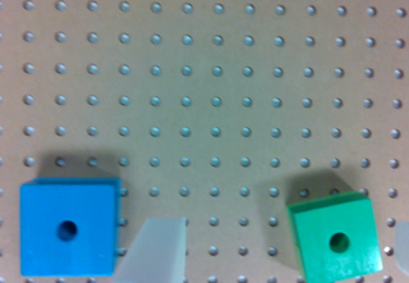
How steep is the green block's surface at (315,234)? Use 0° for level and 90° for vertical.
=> 1 deg
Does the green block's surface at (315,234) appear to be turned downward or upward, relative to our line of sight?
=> Downward
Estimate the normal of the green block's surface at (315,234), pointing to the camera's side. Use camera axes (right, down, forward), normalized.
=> (0.04, 0.10, -0.99)
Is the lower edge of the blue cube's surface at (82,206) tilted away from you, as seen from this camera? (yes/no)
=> Yes
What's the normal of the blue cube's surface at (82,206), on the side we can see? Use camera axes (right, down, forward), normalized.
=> (0.05, 0.10, -0.99)
